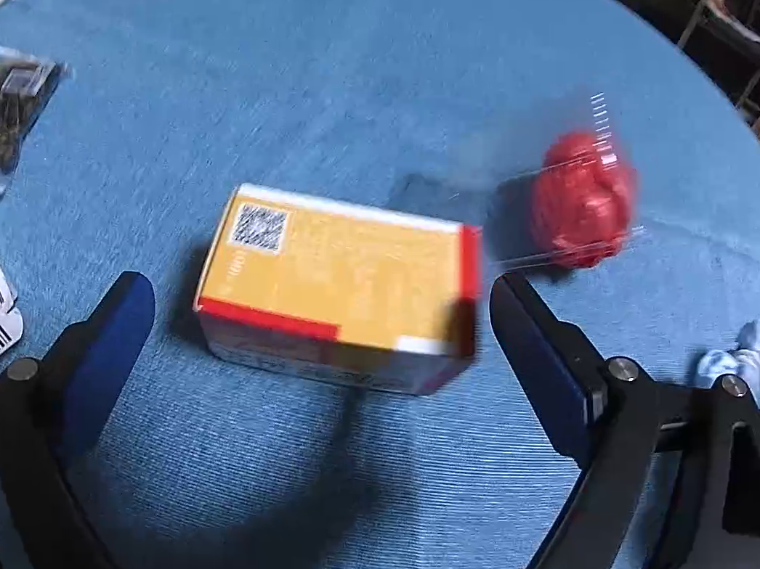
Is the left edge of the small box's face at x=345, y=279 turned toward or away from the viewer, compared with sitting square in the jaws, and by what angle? Toward by 3°
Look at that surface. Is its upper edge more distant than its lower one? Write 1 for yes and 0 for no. 1
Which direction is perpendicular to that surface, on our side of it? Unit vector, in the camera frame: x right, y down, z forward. x=0.18, y=-0.39, z=-0.90
